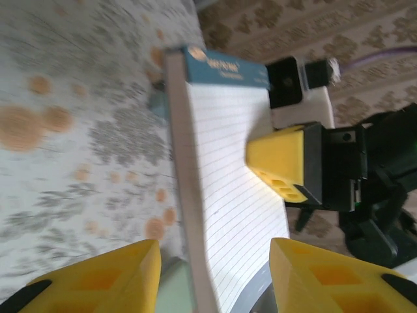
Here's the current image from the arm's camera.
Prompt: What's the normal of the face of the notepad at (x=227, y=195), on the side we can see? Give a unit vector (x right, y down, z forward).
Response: x=0.78, y=-0.03, z=-0.63

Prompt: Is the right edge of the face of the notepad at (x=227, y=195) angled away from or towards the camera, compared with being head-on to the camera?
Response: Away from the camera

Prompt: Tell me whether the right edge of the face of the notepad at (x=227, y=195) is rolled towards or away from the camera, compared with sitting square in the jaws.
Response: Away from the camera

